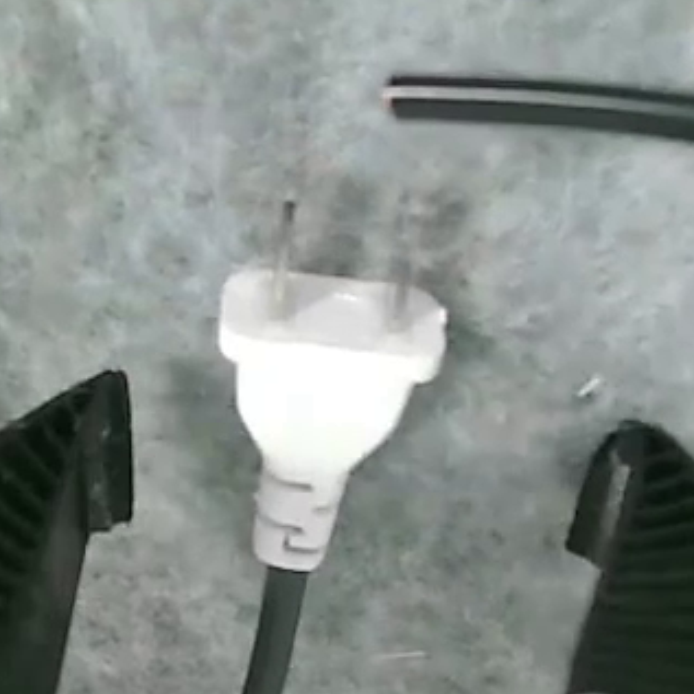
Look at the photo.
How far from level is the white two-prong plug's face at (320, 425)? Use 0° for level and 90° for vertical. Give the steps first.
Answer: Normal (right, down, forward): x=-0.07, y=0.50, z=-0.86
Up: x=-0.14, y=0.52, z=-0.84
Result: 4°.
